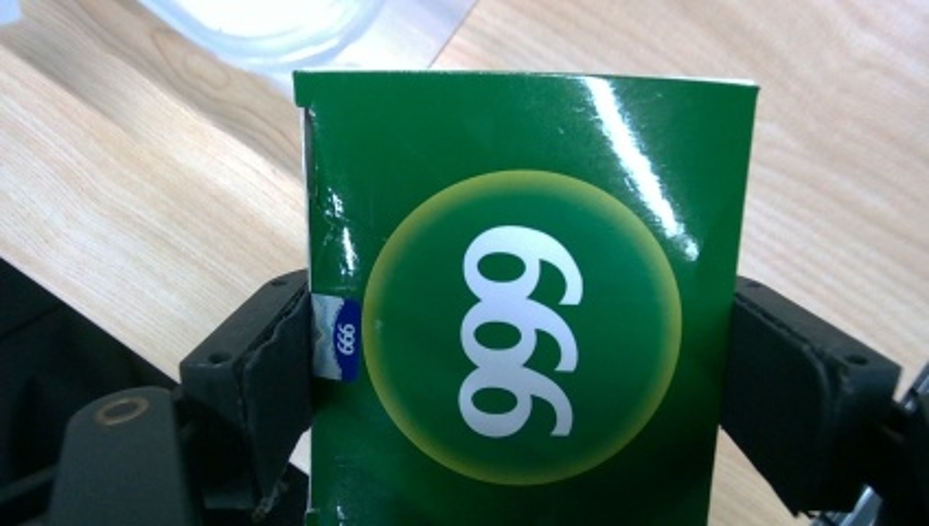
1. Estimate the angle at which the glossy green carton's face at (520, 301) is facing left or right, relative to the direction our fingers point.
3° left
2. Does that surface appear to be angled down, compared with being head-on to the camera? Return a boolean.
true
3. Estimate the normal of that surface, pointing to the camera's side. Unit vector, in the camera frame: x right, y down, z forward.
[-0.04, 0.15, -0.99]
